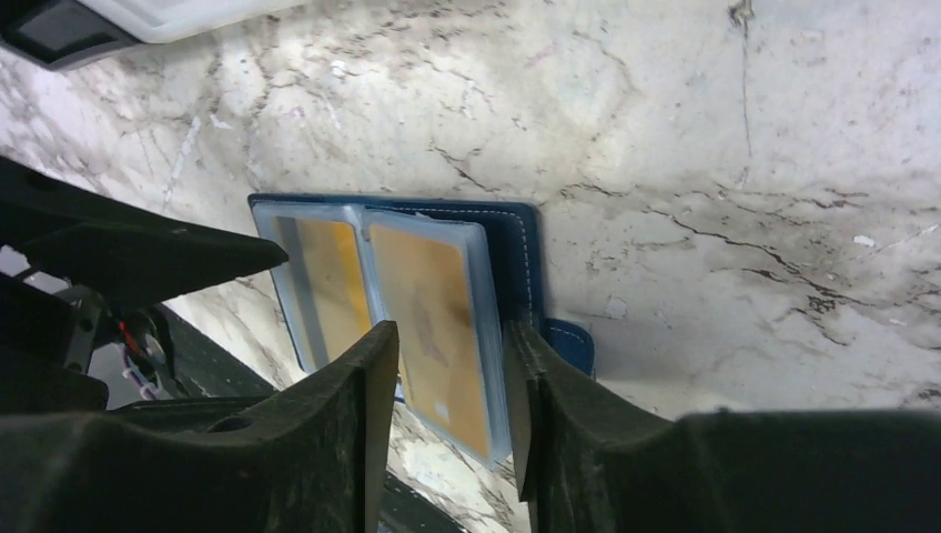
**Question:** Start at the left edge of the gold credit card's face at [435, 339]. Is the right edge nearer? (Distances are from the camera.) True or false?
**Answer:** true

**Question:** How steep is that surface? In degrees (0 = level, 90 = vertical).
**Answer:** 9°

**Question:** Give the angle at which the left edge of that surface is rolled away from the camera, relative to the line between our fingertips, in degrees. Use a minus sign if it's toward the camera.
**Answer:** 44

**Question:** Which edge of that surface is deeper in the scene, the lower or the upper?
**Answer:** lower

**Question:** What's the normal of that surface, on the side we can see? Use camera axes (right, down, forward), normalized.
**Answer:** x=-0.69, y=0.33, z=-0.65

